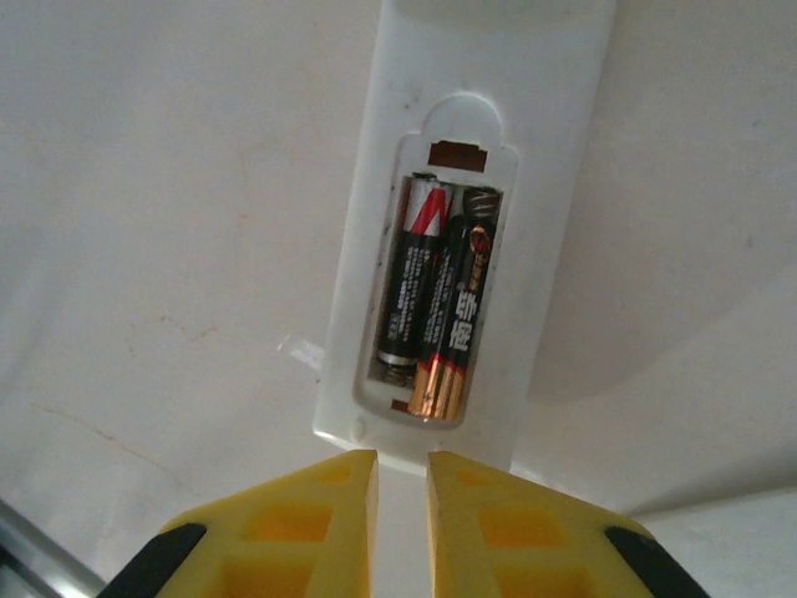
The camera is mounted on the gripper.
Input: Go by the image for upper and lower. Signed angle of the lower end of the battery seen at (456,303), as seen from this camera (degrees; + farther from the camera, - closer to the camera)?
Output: 6
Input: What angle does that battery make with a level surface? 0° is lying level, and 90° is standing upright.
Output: 4°
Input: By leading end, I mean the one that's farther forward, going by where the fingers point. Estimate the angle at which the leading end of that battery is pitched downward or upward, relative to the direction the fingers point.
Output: up by 69°
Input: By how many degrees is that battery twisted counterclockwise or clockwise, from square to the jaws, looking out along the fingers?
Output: CW by 11°
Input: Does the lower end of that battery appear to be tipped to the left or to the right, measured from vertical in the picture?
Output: left
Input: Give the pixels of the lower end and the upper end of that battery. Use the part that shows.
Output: (432,419) and (479,186)
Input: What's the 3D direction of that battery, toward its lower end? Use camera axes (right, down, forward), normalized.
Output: (-0.19, 0.98, 0.11)
